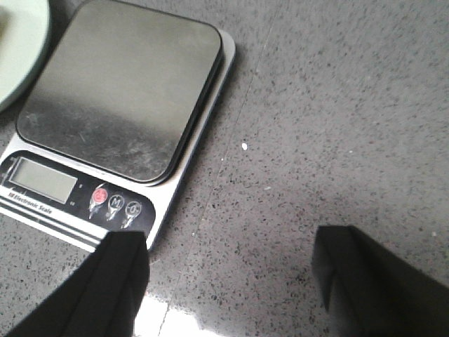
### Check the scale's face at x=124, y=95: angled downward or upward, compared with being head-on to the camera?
Up.

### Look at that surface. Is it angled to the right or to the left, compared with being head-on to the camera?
Left.

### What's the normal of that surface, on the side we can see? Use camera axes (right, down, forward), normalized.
[-0.10, -0.27, -0.96]

